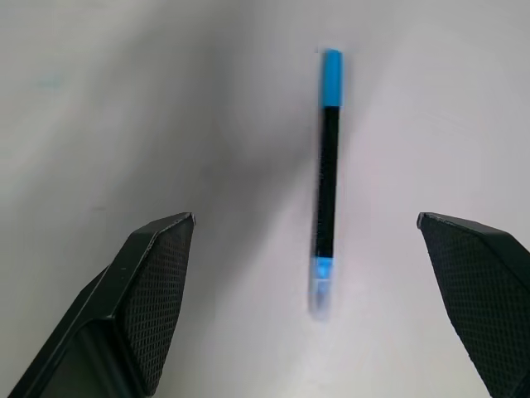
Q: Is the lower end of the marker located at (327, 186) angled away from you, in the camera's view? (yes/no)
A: No.
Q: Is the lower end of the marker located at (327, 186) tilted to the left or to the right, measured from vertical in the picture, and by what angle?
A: 3 degrees to the left.
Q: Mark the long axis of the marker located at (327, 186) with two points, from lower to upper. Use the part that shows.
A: (319, 318) and (334, 50)
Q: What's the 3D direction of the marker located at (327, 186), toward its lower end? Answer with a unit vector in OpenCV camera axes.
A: (-0.08, 0.99, -0.11)
